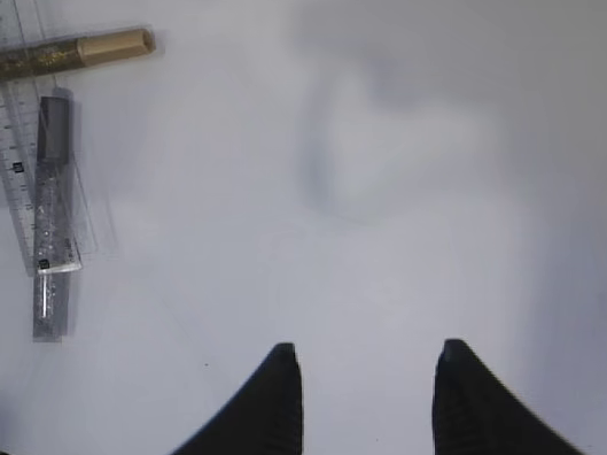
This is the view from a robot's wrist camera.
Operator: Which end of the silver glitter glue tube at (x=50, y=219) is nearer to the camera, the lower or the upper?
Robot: The upper end.
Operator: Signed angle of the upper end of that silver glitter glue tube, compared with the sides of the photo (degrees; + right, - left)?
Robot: 1
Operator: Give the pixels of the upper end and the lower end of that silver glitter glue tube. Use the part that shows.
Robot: (x=51, y=96) and (x=49, y=341)
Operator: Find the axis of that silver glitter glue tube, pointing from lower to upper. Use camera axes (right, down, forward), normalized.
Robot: (0.09, -0.98, -0.18)
